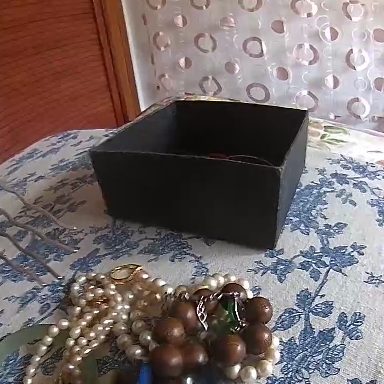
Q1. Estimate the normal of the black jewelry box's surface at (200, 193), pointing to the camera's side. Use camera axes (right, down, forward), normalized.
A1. x=-0.41, y=0.50, z=-0.76

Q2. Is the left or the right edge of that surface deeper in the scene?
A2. The left edge.

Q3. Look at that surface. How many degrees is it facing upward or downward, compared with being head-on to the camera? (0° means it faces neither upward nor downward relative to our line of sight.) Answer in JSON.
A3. {"direction": "down", "degrees": 33}

